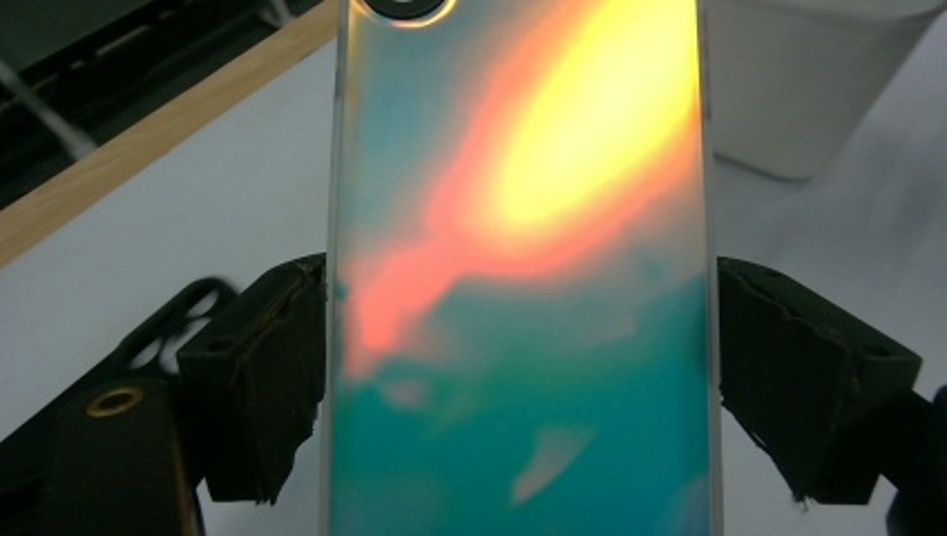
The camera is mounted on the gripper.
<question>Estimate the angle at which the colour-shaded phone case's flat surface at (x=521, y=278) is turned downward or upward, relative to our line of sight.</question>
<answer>Upward by 3 degrees.</answer>
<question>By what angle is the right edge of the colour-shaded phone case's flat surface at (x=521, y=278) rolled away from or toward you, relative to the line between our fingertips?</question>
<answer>Away from me by 2 degrees.</answer>
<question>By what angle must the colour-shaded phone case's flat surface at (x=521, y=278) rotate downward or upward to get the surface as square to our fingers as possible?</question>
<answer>Turn it downward by 22 degrees.</answer>
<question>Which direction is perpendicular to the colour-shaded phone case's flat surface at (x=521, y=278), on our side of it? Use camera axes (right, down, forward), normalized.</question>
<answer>x=0.03, y=-0.07, z=-1.00</answer>
